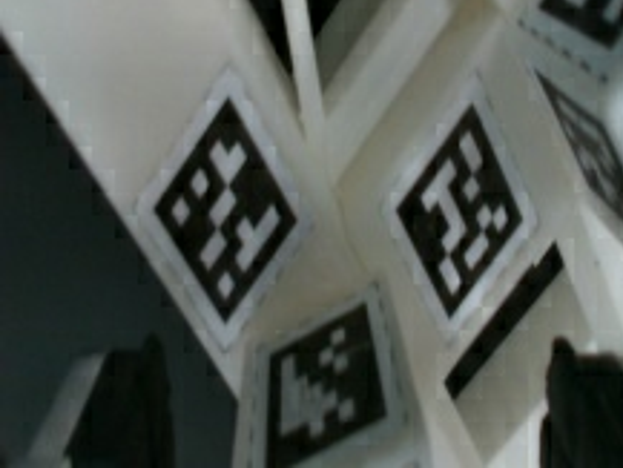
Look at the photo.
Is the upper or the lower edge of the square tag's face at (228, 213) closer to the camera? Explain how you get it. Normal (right, down, forward): [0.04, 0.37, -0.93]
Result: The upper edge
